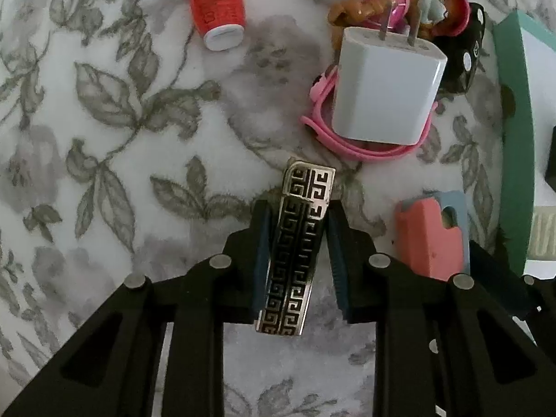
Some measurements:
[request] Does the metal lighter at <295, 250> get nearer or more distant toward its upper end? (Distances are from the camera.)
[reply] nearer
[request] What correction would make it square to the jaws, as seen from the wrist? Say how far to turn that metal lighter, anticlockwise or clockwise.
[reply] turn it anticlockwise by 10°
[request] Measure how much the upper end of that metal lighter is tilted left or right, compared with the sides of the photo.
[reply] right by 10°
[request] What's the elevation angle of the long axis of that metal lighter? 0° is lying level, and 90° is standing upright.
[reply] 4°
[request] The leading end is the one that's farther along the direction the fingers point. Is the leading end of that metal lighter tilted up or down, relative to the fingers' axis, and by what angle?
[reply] up by 68°
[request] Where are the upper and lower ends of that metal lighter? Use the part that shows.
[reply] <310, 161> and <279, 336>
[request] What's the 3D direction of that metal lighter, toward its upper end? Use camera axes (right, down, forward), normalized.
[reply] (0.16, -0.98, -0.14)
